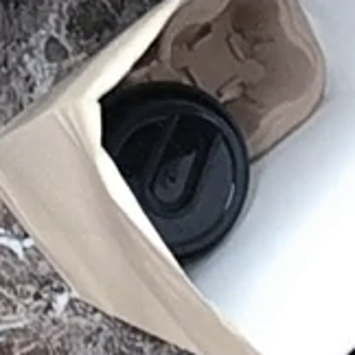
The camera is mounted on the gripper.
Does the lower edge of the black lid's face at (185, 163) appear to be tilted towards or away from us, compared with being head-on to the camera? away
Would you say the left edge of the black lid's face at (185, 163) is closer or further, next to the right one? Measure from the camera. closer
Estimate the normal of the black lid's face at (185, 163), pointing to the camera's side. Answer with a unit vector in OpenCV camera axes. (0.26, 0.17, -0.95)
